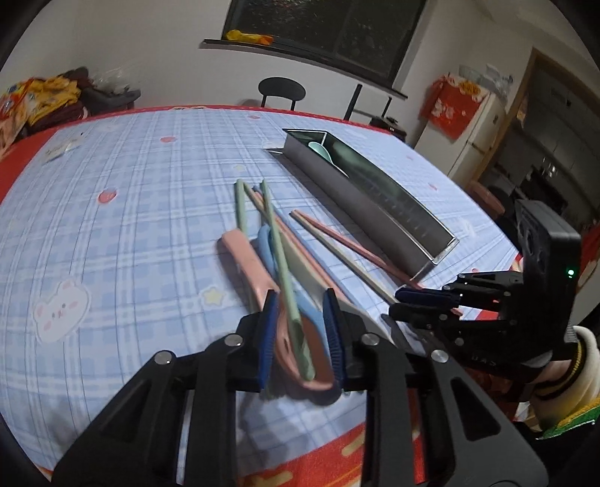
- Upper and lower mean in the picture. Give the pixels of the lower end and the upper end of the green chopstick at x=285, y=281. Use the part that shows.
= x=309, y=380 and x=263, y=179
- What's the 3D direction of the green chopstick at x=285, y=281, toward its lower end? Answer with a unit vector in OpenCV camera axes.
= x=0.21, y=0.65, z=-0.73
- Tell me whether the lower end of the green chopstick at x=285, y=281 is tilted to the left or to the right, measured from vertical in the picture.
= to the right
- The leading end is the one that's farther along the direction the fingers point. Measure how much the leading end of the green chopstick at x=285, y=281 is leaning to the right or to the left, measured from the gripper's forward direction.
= to the left by 13°
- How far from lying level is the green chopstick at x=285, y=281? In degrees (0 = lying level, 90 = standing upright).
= 7°
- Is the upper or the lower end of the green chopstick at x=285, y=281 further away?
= the upper end
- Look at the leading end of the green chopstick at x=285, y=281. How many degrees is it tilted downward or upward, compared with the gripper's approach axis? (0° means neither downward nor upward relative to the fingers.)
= upward by 25°
